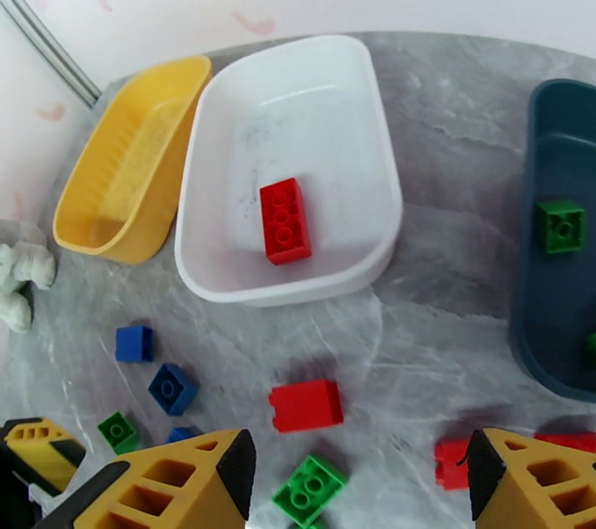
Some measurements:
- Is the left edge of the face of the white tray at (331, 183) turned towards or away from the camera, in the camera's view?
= Away
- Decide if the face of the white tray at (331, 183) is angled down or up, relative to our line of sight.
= Up
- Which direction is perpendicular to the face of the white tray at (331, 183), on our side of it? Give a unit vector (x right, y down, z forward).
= x=-0.33, y=-0.33, z=-0.89
